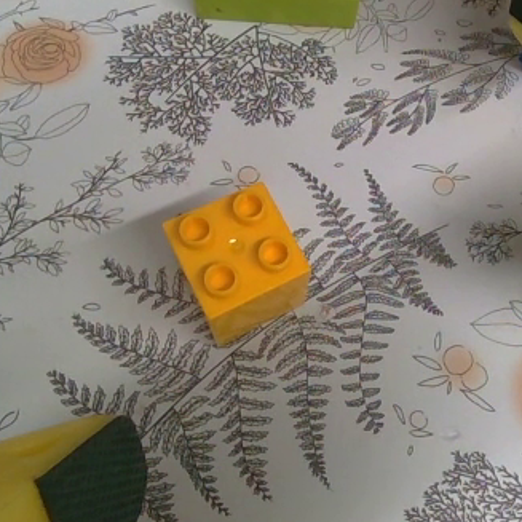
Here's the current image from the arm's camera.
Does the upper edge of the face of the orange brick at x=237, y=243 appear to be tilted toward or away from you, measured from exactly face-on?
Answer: away
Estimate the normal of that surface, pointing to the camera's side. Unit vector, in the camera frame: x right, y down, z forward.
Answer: (-0.01, -0.29, -0.96)
